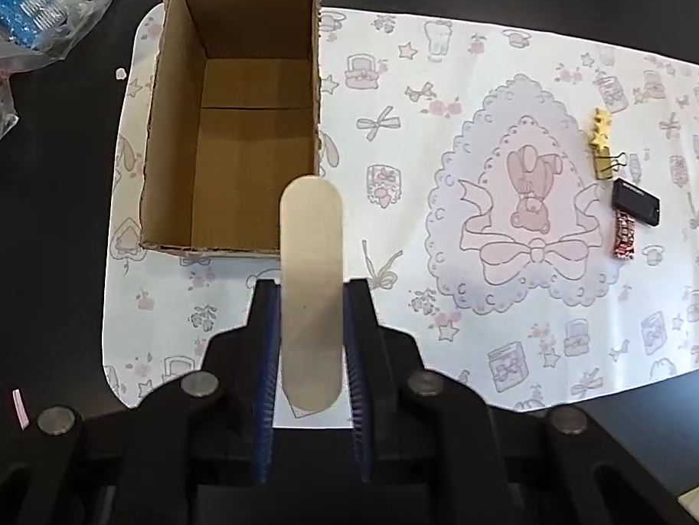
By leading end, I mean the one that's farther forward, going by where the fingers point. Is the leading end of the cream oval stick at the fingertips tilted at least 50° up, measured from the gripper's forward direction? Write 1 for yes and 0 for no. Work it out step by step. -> Ends: upper (310, 175); lower (311, 412)
Axis, lower to upper (right, down, forward): x=0.00, y=-0.99, z=-0.11
Fingers: x=-0.09, y=-0.44, z=0.89
Result: 1
